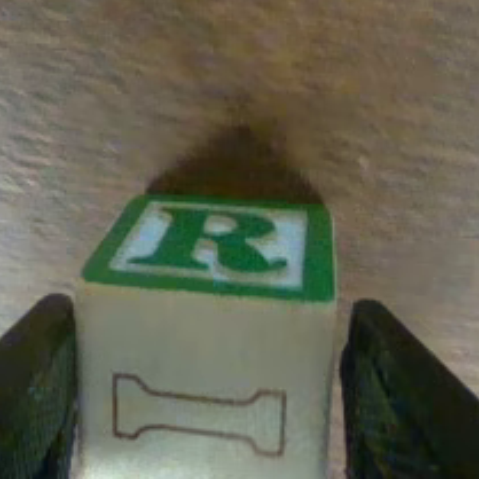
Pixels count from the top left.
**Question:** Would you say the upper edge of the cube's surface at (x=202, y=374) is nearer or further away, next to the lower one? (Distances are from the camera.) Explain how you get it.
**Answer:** Normal (right, down, forward): x=-0.08, y=0.39, z=-0.92
Result: nearer

